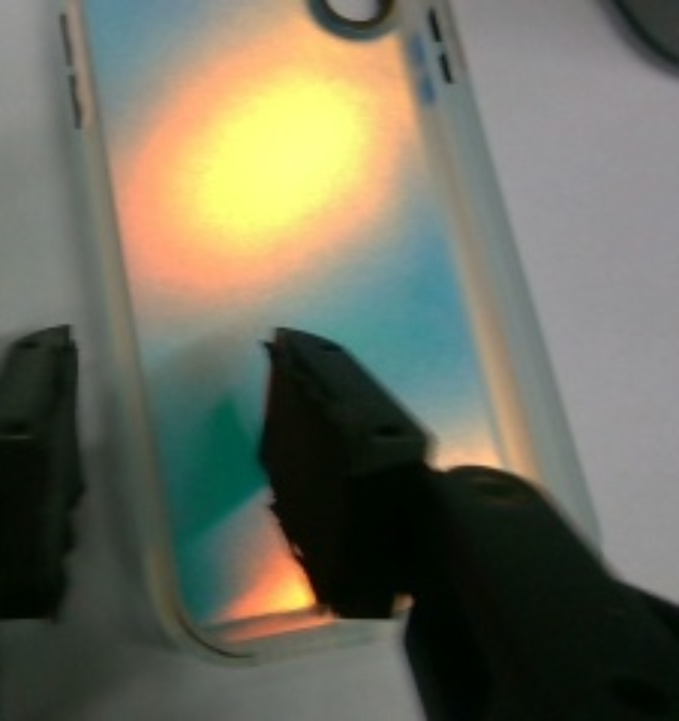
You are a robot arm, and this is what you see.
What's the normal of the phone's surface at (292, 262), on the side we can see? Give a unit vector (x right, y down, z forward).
x=0.41, y=-0.22, z=-0.89
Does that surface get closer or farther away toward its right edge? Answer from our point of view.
farther away
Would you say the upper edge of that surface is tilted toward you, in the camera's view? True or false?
false
